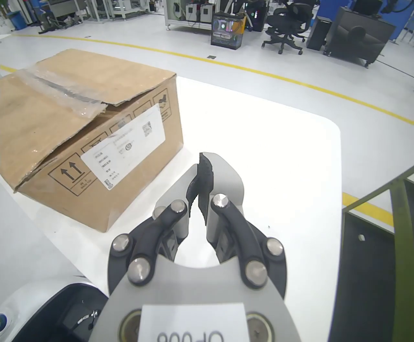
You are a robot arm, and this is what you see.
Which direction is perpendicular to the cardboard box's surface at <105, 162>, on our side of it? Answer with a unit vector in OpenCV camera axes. (0.86, 0.43, -0.28)
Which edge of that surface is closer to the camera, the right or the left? left
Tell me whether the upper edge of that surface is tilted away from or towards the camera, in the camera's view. towards
